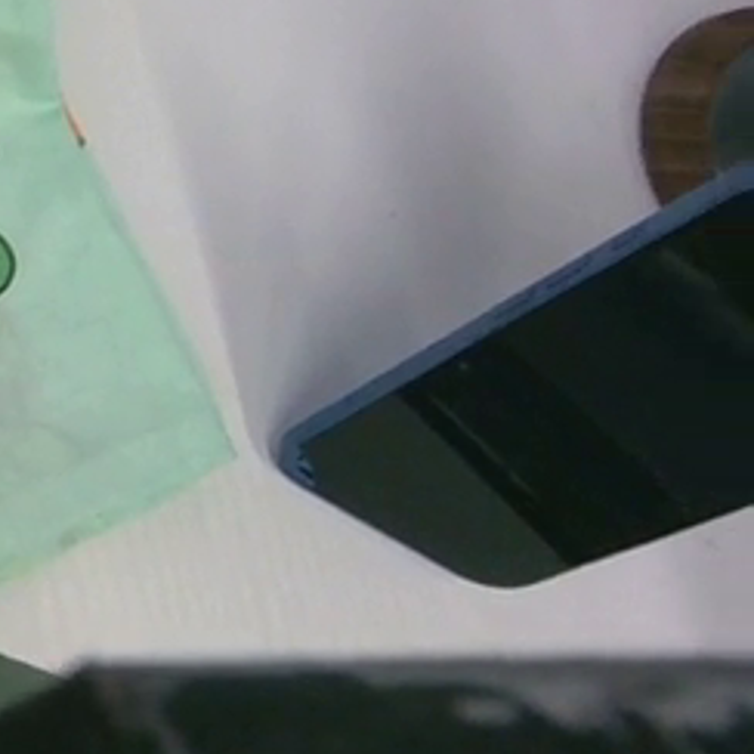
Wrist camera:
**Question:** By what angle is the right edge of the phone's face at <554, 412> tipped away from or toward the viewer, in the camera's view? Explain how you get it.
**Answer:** Normal (right, down, forward): x=-0.15, y=0.71, z=-0.69
Result: 8° toward.

